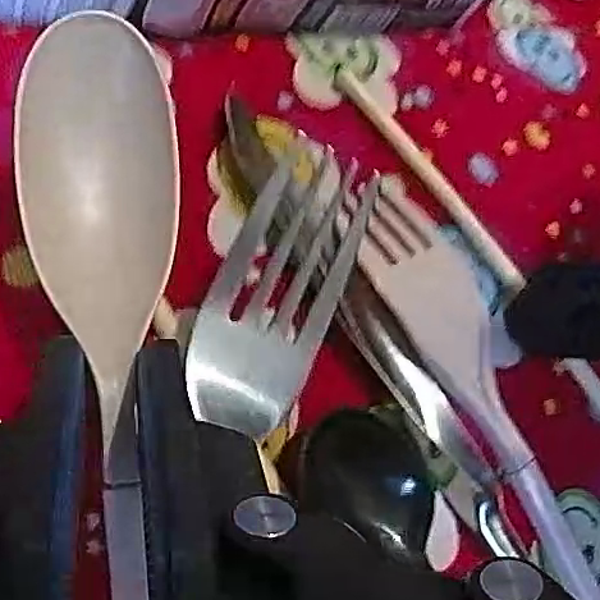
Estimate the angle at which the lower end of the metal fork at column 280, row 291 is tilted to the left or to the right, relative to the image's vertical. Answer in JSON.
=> {"direction": "left", "degrees": 24}
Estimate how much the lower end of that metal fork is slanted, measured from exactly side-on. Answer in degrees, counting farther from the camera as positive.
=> -34
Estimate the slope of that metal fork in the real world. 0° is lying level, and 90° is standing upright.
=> 1°
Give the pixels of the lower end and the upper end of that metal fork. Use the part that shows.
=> column 218, row 425 and column 338, row 155
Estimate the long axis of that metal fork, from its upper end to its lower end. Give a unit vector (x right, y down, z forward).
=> x=-0.32, y=0.78, z=-0.54
